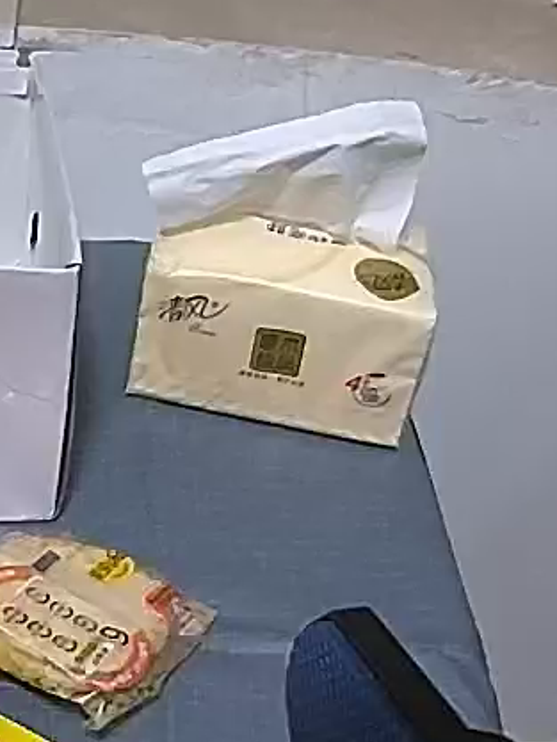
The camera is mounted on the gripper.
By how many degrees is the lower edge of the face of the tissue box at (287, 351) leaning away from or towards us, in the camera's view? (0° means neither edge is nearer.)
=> 32 degrees away
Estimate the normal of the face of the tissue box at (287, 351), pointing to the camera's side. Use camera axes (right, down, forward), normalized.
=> [-0.08, 0.54, -0.84]
